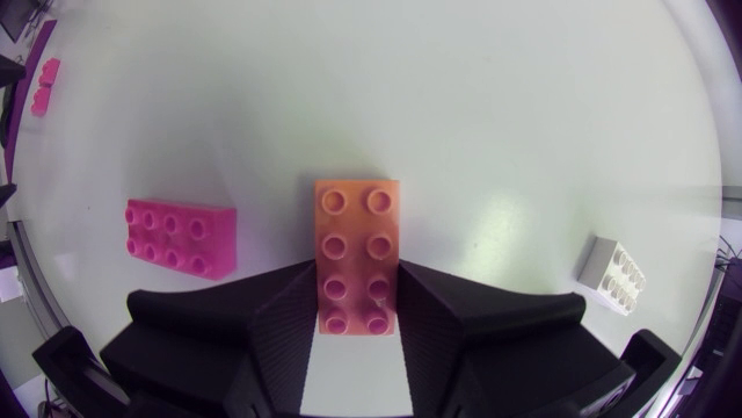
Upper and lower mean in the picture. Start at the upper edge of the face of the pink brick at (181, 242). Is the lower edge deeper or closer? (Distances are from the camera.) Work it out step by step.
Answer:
Normal (right, down, forward): [0.05, 0.10, -0.99]
Result: deeper
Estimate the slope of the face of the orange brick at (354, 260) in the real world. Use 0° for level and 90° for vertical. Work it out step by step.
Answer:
Normal (right, down, forward): [0.00, 0.06, -1.00]
Up: [0.02, 0.09, -1.00]
Result: 2 degrees
